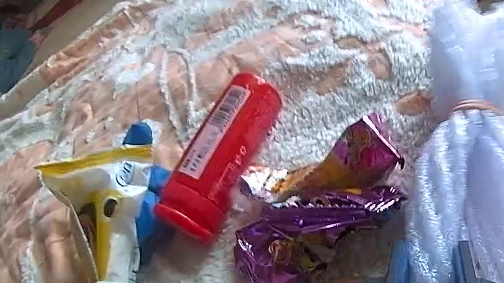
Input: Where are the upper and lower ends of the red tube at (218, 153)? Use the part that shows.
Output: (265, 80) and (177, 229)
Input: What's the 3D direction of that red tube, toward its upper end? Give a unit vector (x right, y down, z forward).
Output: x=0.46, y=-0.76, z=0.46
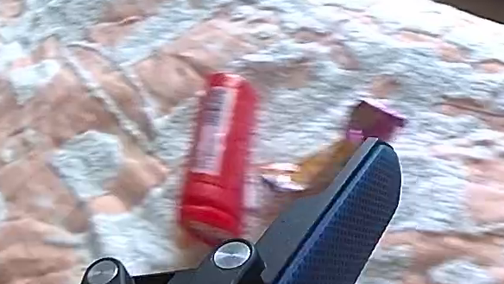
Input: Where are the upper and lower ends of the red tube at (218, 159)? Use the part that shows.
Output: (236, 75) and (207, 243)
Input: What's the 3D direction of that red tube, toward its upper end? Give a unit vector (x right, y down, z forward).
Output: x=0.16, y=-0.79, z=0.60
